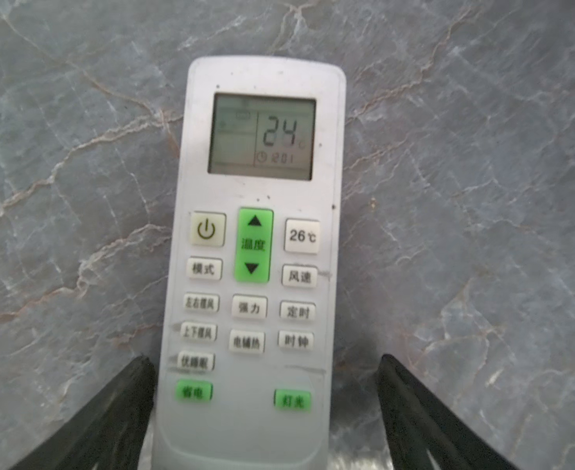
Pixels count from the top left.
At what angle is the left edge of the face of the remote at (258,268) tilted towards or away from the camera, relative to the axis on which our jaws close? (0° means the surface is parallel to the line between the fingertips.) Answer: away by 1°
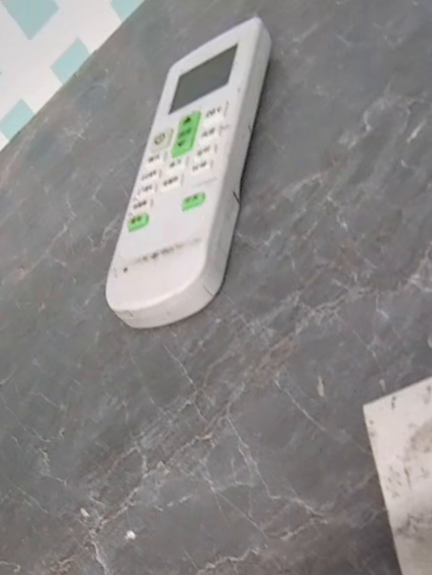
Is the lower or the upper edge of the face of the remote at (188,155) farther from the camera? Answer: upper
